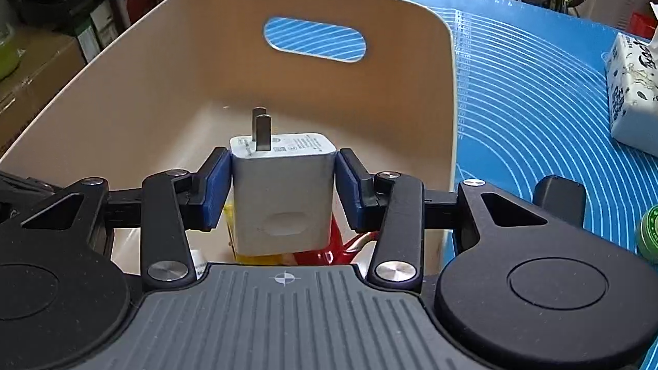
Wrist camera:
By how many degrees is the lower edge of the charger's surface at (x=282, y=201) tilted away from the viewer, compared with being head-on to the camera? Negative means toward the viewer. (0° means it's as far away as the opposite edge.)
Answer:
34
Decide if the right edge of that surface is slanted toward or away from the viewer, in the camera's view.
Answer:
Away from the viewer.
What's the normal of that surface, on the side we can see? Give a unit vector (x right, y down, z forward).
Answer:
[0.27, 0.51, -0.82]
